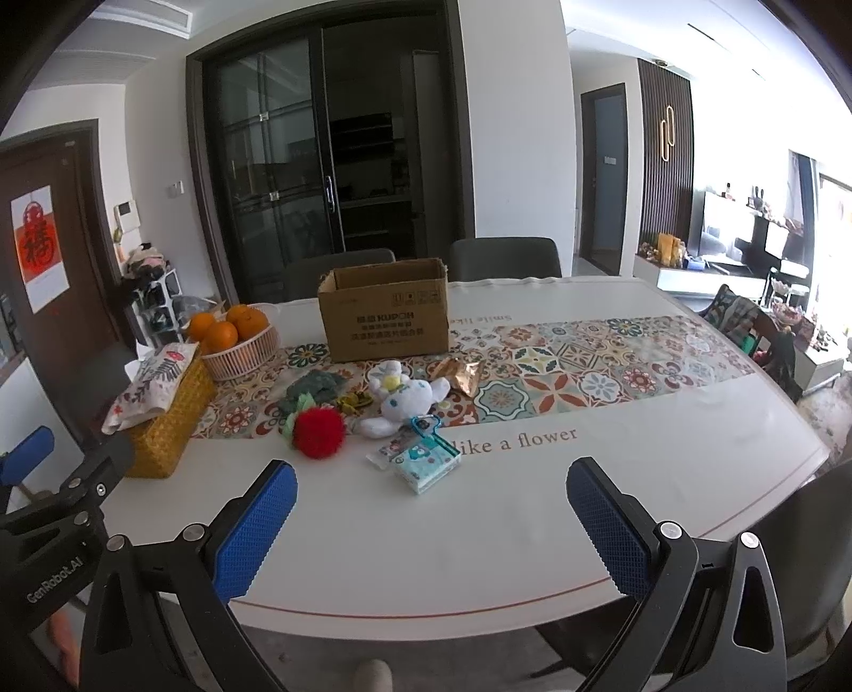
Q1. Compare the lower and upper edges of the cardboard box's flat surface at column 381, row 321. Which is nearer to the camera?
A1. The upper edge

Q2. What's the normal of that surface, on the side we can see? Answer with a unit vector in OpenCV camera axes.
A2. [0.05, 0.51, -0.86]

